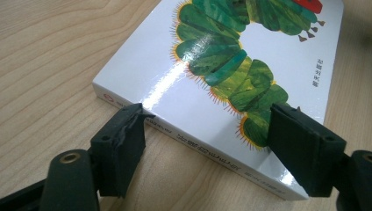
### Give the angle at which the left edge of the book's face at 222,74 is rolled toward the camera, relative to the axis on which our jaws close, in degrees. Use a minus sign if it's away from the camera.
12

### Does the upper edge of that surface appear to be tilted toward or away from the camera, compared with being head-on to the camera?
away from the camera

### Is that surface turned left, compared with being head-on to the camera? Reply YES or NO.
NO

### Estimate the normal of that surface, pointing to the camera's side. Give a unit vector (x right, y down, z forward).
[0.20, -0.40, -0.89]

